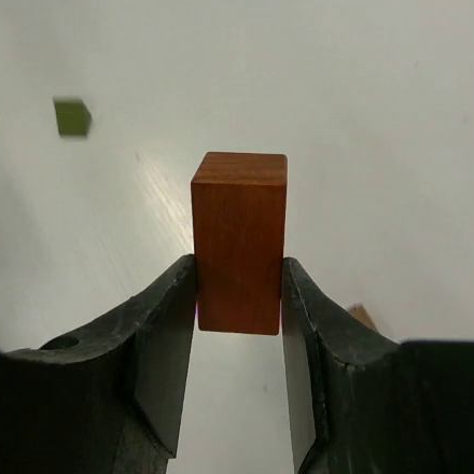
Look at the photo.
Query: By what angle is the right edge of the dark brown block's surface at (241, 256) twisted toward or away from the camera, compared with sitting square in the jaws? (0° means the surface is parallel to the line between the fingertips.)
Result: Toward by 2°.
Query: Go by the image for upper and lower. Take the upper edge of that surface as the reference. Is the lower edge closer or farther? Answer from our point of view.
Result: Farther.
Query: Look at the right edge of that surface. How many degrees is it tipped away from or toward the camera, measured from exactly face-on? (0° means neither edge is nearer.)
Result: Toward by 5°.
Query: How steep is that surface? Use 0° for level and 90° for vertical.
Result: 44°.
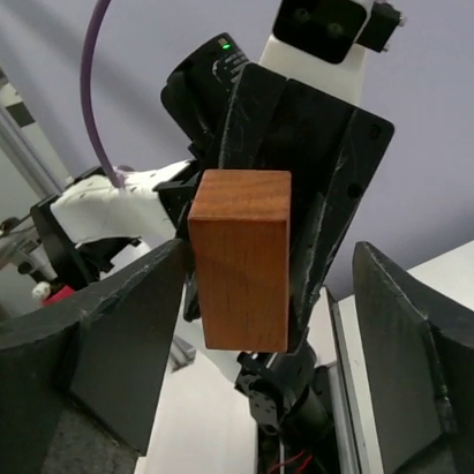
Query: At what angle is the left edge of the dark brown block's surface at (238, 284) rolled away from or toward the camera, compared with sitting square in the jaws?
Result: 0°.
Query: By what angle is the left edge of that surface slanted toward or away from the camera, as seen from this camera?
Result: Away by 7°.
